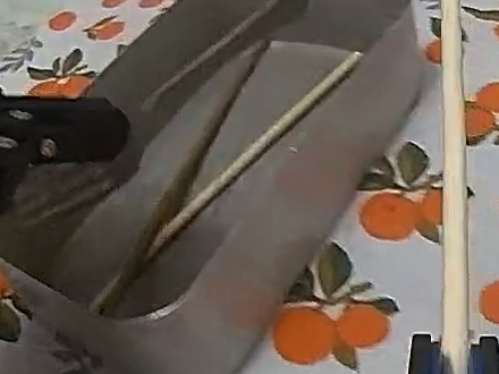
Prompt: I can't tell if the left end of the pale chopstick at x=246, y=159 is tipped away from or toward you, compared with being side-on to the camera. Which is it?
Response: toward me

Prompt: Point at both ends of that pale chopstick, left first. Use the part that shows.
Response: x=134, y=267 and x=362, y=55

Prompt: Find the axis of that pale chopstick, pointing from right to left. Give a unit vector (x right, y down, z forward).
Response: x=-0.69, y=0.65, z=-0.33

